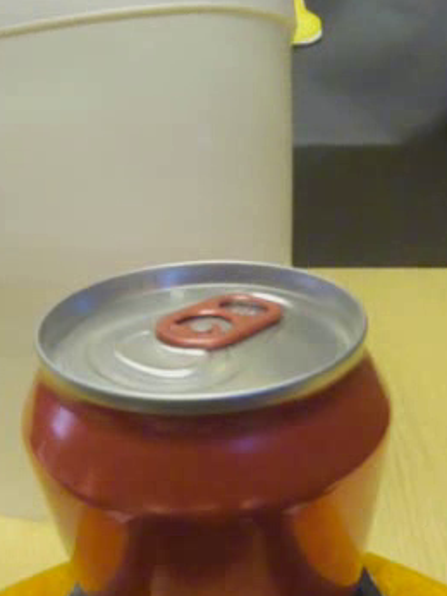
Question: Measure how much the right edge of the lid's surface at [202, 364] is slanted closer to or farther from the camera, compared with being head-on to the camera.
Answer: Closer by 7 degrees

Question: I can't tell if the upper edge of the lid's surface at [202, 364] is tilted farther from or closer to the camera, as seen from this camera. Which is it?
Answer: Farther

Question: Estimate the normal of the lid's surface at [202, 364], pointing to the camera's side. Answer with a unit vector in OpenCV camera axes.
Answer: [-0.05, -0.87, -0.49]

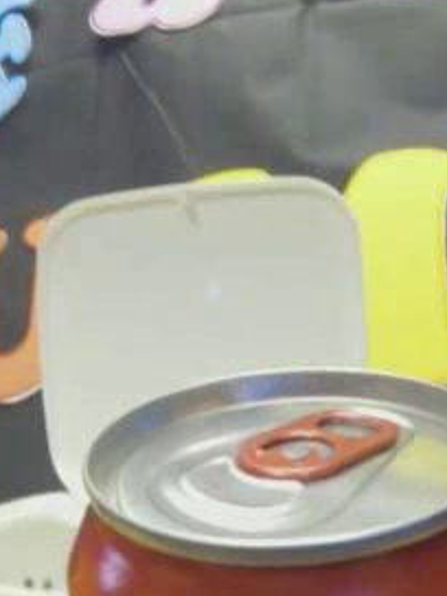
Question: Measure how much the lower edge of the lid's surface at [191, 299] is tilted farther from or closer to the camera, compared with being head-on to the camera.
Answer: Closer by 1 degree

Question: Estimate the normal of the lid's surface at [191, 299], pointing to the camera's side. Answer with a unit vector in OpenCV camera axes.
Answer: [-0.29, -0.01, -0.96]

